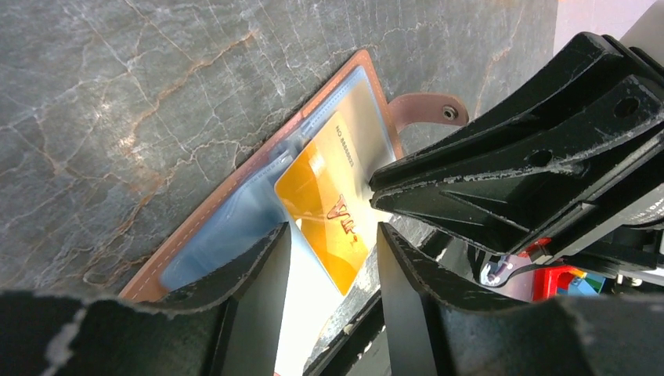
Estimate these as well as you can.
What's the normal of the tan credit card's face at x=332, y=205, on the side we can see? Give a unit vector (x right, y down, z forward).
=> x=0.73, y=0.15, z=-0.67
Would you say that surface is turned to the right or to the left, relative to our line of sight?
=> To the right.
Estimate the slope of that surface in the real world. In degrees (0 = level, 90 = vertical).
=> 2 deg.
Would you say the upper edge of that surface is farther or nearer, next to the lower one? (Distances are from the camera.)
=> Nearer.
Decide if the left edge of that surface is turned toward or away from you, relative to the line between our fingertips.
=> Toward me.
